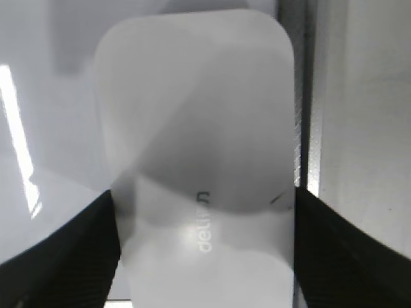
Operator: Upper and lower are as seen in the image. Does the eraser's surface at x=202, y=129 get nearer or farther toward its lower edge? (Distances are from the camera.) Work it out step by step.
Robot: Normal (right, down, forward): [-0.06, 0.23, -0.97]
Result: farther
